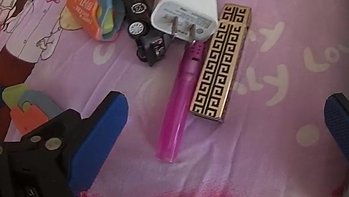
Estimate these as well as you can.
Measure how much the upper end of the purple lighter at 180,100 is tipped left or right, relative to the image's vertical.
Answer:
Right by 15°.
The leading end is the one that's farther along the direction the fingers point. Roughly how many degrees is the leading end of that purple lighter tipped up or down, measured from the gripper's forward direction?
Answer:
Up by 46°.
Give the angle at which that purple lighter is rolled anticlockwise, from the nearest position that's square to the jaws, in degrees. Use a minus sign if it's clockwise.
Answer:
-17
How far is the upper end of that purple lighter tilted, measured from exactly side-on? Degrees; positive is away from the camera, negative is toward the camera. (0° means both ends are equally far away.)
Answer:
8
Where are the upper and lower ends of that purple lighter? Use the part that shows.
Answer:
197,39 and 163,161
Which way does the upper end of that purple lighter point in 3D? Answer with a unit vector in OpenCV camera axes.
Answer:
(0.28, -0.95, 0.14)
